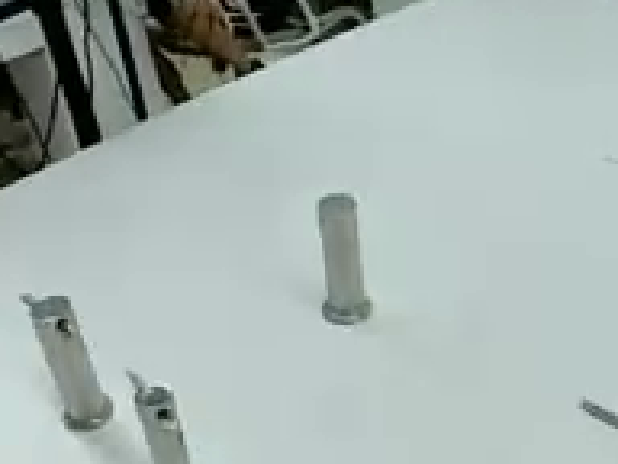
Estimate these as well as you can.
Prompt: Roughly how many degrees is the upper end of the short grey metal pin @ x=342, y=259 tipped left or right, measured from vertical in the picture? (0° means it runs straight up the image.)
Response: 5° left

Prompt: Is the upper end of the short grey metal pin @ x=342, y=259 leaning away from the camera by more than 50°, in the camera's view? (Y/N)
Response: N

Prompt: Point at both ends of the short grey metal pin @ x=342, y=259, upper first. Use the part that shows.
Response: x=335, y=194 and x=346, y=324

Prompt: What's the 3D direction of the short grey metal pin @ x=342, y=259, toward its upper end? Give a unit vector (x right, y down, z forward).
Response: [-0.11, -0.88, -0.47]

